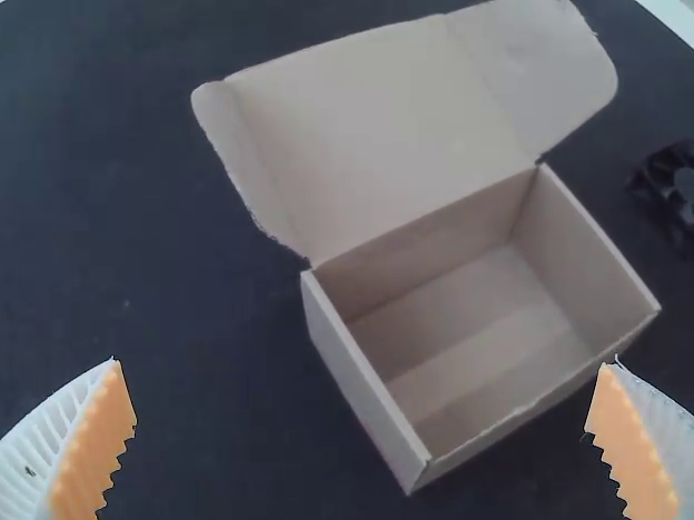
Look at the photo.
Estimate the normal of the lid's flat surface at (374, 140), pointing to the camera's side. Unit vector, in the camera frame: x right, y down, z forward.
x=0.20, y=-0.21, z=-0.96
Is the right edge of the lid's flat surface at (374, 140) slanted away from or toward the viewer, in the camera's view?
away
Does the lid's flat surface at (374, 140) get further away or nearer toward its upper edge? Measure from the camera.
further away
